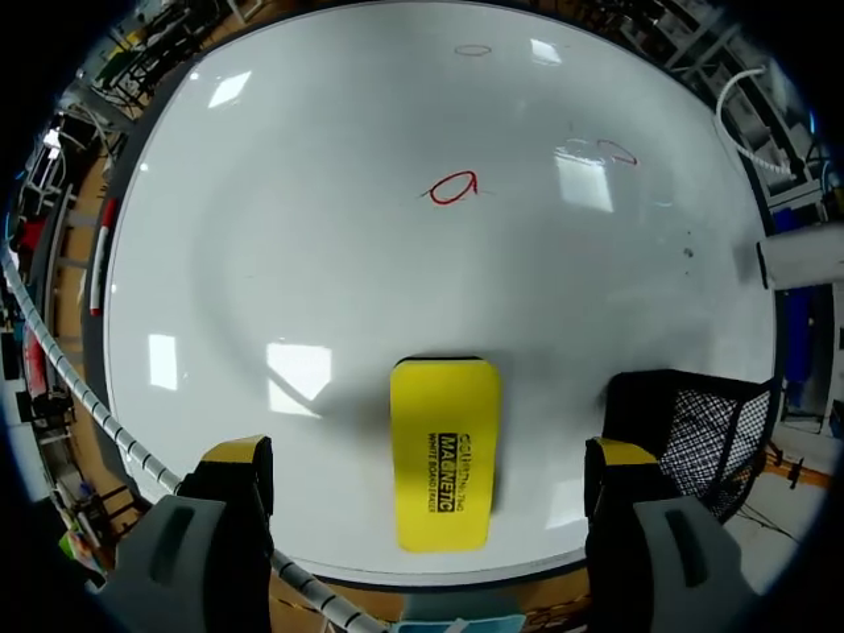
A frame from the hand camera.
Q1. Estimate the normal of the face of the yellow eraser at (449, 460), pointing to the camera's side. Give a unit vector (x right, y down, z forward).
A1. [-0.01, -0.06, -1.00]

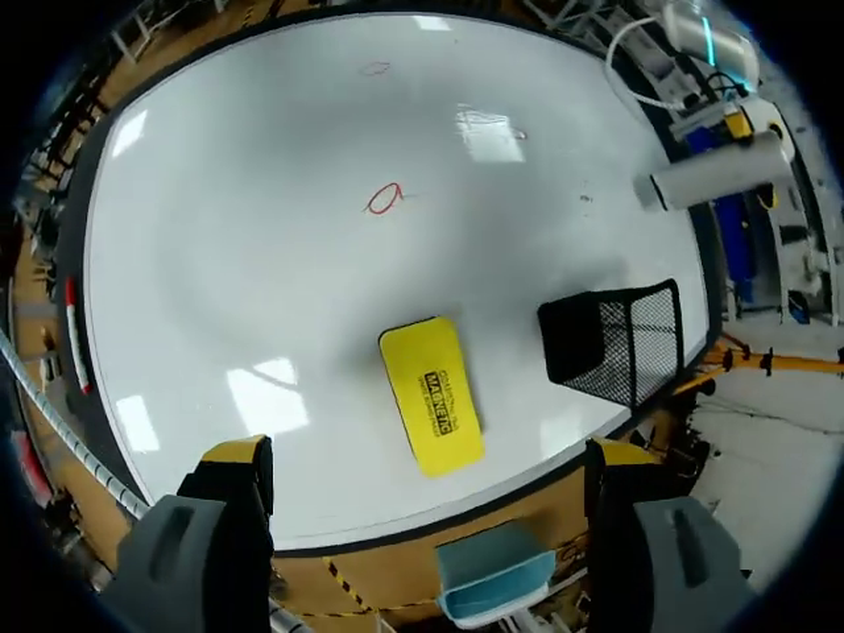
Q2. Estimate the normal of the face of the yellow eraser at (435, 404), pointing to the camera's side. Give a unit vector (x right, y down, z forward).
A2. [0.18, -0.01, -0.98]

